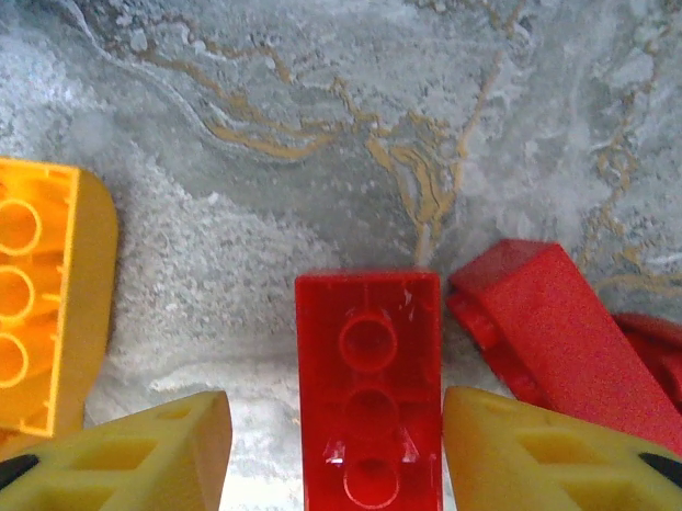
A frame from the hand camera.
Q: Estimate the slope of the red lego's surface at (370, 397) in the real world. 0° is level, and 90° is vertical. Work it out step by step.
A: Normal (right, down, forward): (-0.06, 0.05, -1.00)
Up: (-0.04, 0.07, -1.00)
Result: 1 deg
